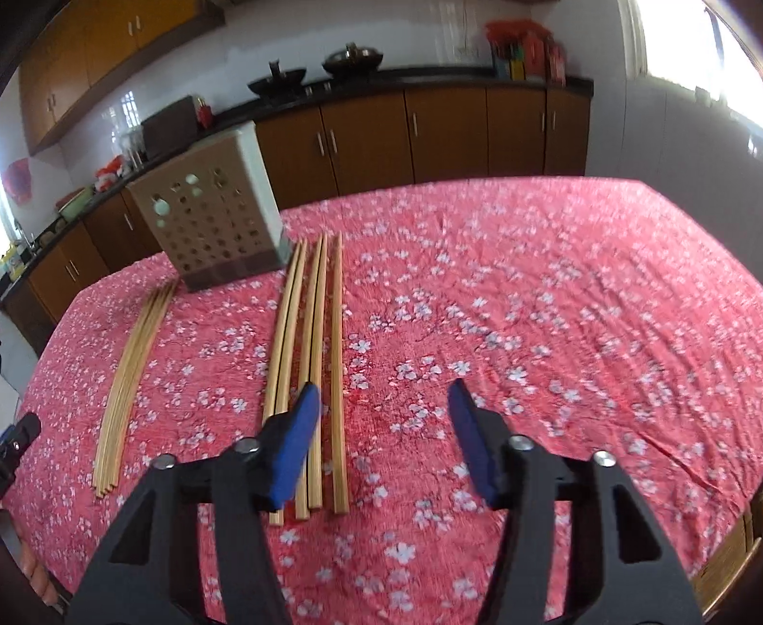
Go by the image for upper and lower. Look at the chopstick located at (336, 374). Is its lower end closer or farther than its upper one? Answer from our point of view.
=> closer
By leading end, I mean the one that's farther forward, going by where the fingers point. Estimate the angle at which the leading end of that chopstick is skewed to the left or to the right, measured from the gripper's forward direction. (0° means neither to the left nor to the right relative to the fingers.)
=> to the left by 7 degrees
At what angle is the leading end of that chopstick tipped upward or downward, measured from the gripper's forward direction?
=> upward by 29 degrees
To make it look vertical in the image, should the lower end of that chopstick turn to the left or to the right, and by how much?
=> 0 degrees
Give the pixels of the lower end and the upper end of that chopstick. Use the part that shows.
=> (341, 513) and (339, 233)
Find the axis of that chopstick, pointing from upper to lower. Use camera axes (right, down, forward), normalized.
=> [0.10, 0.69, -0.72]
